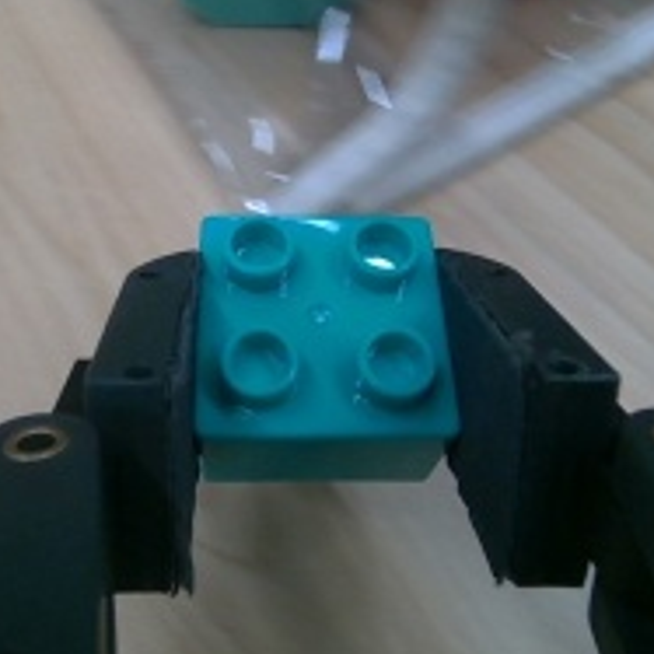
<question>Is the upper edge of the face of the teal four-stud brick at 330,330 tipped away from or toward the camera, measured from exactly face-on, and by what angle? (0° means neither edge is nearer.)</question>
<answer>28 degrees away from the camera</answer>
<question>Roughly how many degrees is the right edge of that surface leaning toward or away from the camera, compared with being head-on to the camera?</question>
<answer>5 degrees away from the camera</answer>
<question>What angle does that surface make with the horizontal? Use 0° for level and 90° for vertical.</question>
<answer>2 degrees</answer>
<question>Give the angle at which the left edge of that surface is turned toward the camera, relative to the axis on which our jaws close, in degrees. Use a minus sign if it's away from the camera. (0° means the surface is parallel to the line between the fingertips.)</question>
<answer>-1</answer>
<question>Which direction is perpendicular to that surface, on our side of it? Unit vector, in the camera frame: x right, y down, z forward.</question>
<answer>x=0.08, y=-0.47, z=-0.88</answer>
